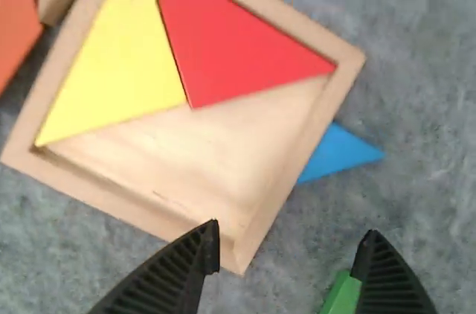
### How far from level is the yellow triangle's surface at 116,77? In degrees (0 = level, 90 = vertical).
2°

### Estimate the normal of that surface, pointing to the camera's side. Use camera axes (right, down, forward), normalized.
x=0.09, y=0.05, z=-1.00

